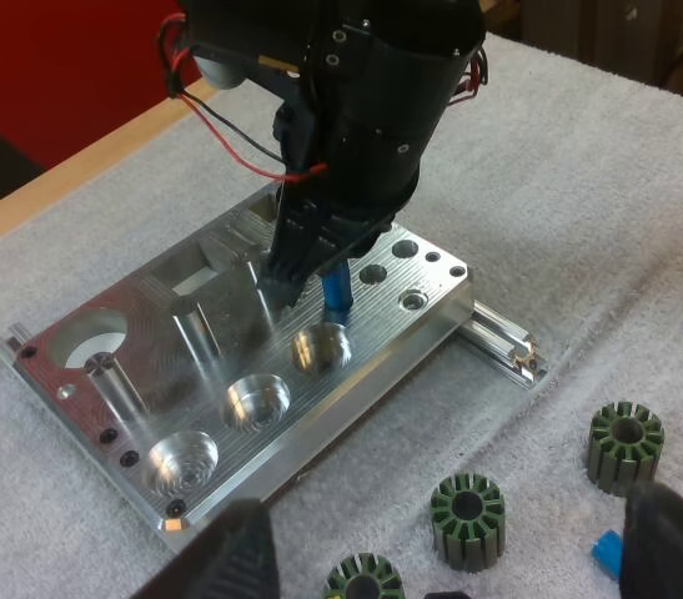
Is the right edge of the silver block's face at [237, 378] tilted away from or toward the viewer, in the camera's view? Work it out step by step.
Normal (right, down, forward): [-0.16, -0.65, -0.74]
Result: toward the viewer
